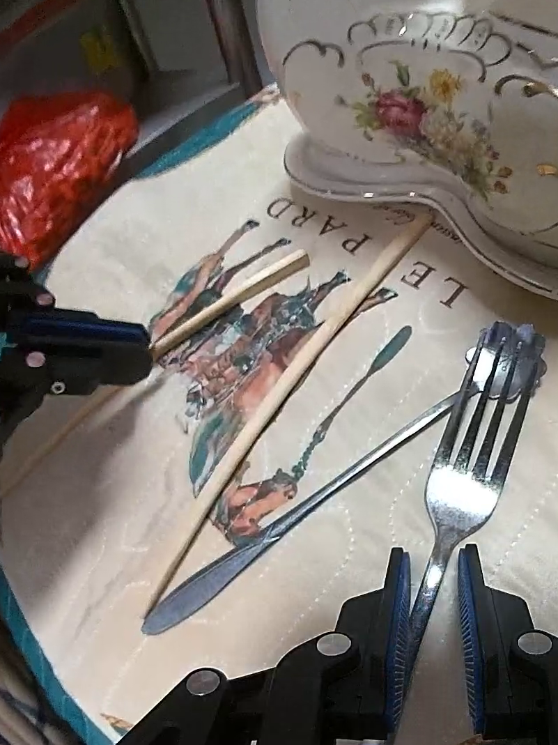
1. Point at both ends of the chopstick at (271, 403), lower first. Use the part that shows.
(142, 613) and (431, 215)
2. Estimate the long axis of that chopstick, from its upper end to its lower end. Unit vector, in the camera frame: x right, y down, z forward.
x=-0.60, y=0.77, z=-0.20
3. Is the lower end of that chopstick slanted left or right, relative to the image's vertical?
left
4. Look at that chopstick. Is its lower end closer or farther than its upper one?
closer
